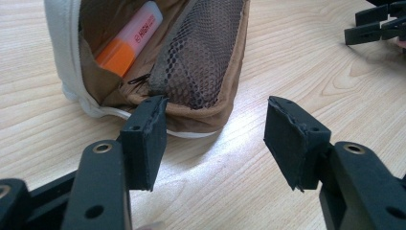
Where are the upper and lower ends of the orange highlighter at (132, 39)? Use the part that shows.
(158, 6) and (107, 71)
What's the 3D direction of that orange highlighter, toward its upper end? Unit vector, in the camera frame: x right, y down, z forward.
[0.24, -0.77, 0.59]
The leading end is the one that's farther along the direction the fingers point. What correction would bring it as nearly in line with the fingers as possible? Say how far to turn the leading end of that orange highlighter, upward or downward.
Turn it 35 degrees down
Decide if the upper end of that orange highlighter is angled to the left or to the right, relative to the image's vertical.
Right
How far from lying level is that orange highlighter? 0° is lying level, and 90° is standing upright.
1 degree
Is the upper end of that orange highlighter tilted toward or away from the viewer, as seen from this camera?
Away
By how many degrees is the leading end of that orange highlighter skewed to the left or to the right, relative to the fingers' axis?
17 degrees right
